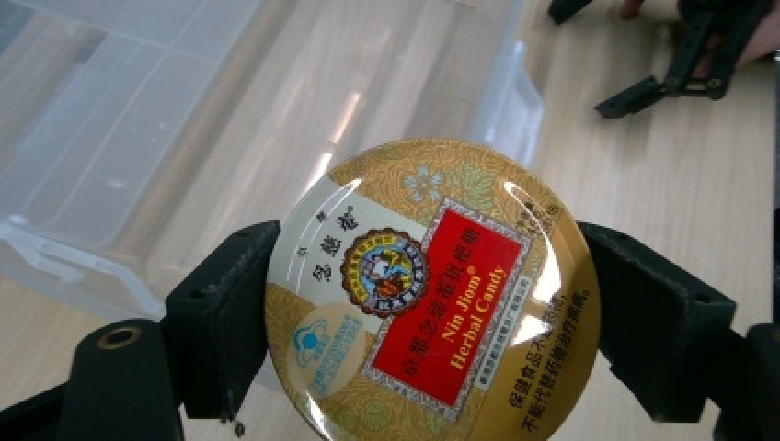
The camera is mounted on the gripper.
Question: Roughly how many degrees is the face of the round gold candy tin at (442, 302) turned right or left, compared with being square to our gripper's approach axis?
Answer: 1° right

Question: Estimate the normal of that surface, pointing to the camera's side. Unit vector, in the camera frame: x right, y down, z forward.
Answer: (0.01, -0.14, -0.99)

